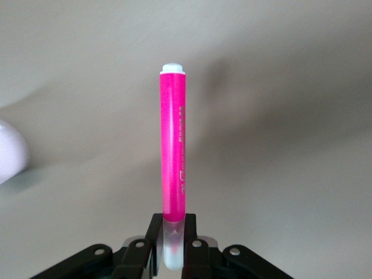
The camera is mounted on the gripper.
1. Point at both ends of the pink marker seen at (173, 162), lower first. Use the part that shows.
(173, 269) and (172, 63)
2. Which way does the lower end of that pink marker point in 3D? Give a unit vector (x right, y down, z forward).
[-0.01, 0.98, 0.20]
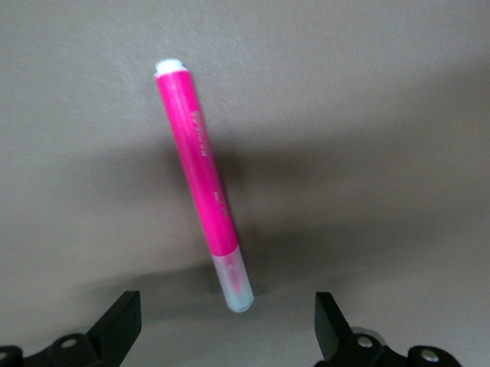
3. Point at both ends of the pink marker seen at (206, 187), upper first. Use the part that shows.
(167, 59) and (245, 310)
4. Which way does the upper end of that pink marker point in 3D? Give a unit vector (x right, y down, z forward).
[-0.25, -0.93, -0.26]
